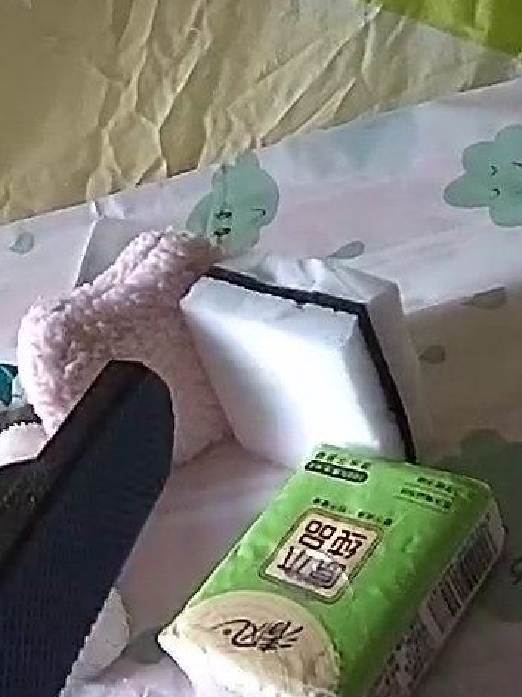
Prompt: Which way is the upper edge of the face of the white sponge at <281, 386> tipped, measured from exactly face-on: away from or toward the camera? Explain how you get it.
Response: Normal (right, down, forward): (-0.58, 0.61, -0.54)
Result: Toward the camera.

